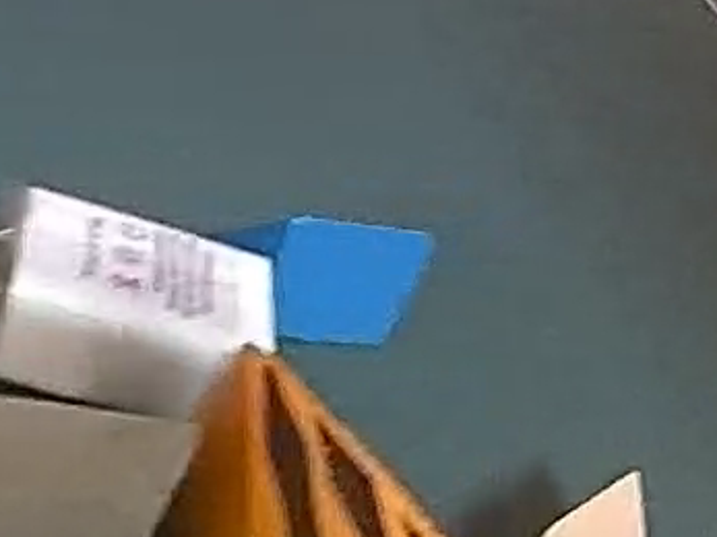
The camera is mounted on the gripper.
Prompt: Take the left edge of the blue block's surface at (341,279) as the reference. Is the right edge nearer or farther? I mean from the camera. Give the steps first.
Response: Normal (right, down, forward): x=0.36, y=0.62, z=-0.70
Result: farther

